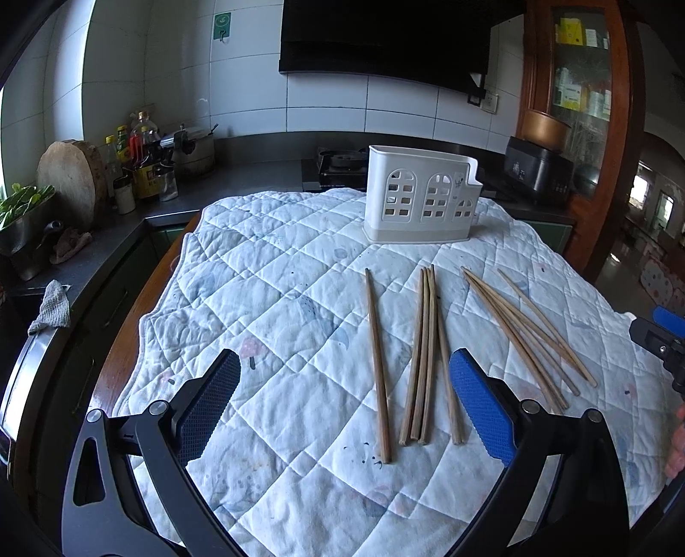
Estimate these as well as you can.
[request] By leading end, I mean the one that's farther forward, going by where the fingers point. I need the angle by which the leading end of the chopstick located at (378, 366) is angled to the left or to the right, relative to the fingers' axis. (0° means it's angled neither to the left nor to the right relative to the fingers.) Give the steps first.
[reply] Ends: upper (367, 268); lower (387, 463)
Axis, lower to upper (right, down, forward): [0.00, -0.60, 0.80]
Fingers: [0.00, -0.27, 0.96]
Result: 0°
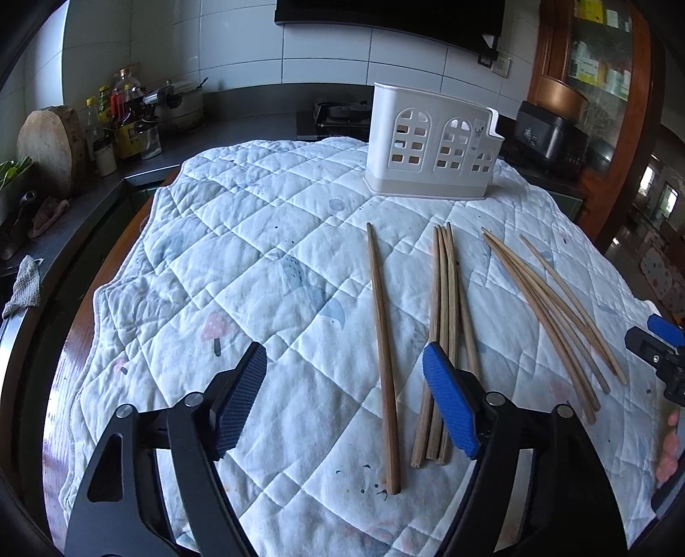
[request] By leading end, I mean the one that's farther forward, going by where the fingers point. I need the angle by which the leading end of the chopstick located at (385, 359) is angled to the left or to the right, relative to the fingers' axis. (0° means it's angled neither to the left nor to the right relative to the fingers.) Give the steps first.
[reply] Ends: upper (369, 222); lower (394, 494)
Axis, lower to upper (right, down, forward): [0.01, -0.71, 0.71]
Fingers: [0.00, -0.27, 0.96]
Result: 0°
